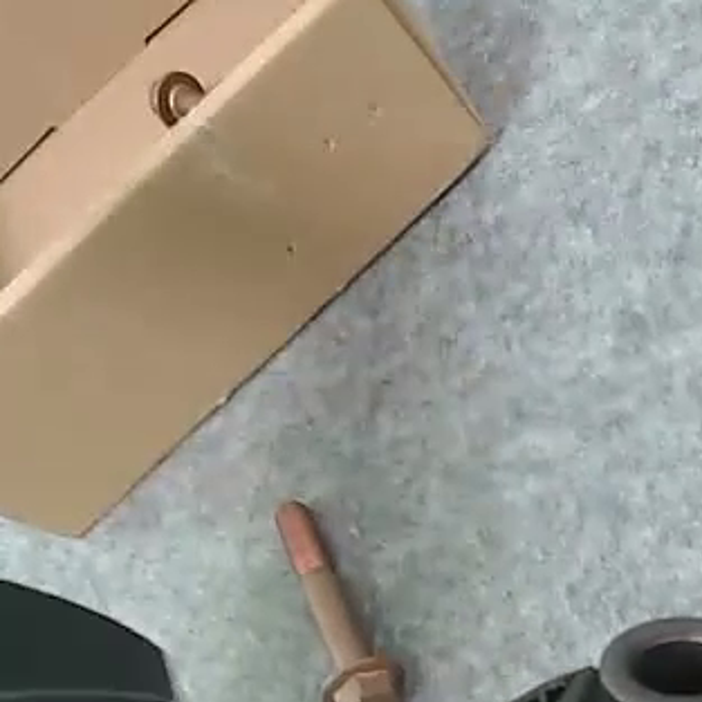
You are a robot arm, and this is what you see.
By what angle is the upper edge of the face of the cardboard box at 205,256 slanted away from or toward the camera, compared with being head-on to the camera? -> Toward the camera by 31 degrees
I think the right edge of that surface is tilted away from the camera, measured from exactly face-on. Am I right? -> Yes
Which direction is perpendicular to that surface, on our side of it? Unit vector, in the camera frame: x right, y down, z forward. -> (0.39, 0.55, -0.74)
